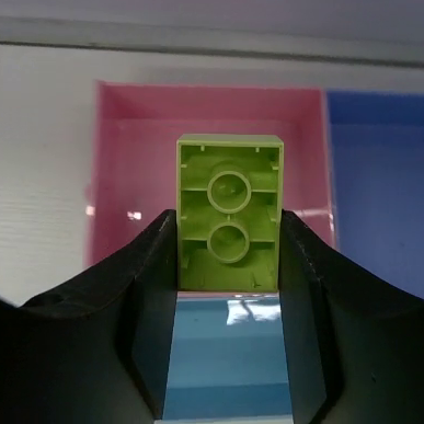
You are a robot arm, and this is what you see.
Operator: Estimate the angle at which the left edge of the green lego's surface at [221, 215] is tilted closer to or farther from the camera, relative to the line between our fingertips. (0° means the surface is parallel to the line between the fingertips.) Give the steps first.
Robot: Normal (right, down, forward): (0.04, 0.16, -0.99)
Line between the fingertips: (1.00, 0.00, -0.05)
Result: 5 degrees closer.
